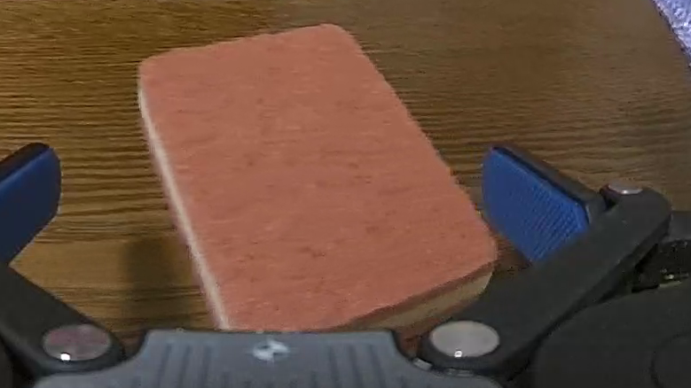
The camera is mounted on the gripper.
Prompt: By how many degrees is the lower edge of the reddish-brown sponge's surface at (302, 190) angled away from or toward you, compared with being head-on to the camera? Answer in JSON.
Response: {"direction": "toward", "degrees": 38}

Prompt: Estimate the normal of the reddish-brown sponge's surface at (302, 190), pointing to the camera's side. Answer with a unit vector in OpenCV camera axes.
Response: x=0.10, y=-0.62, z=-0.78

